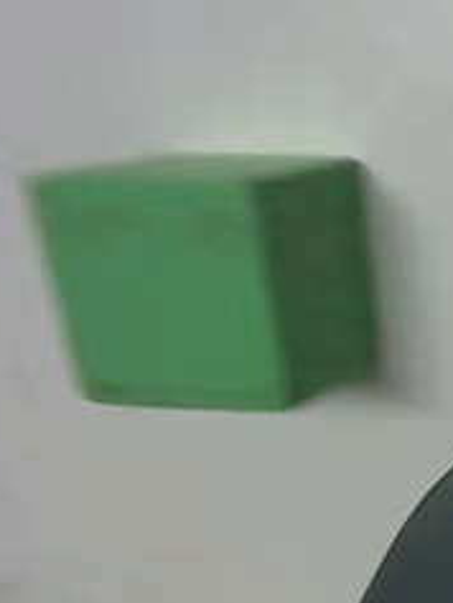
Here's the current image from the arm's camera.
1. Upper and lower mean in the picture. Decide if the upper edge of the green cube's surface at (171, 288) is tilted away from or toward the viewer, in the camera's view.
Toward.
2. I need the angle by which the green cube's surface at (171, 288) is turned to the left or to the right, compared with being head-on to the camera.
34° left.
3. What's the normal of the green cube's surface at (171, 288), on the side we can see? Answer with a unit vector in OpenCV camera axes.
(-0.51, 0.21, -0.84)
